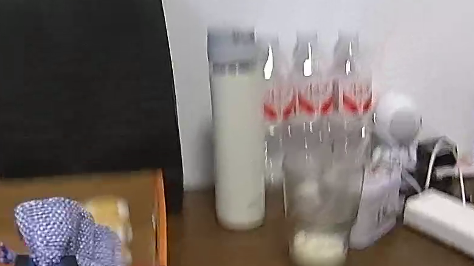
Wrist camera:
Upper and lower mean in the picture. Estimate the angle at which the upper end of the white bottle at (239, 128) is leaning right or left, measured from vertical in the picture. left by 1°
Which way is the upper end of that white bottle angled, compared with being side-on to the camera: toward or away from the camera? toward
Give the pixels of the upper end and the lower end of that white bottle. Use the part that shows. (234, 27) and (238, 229)
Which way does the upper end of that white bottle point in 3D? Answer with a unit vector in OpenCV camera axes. x=-0.01, y=-0.98, z=-0.22
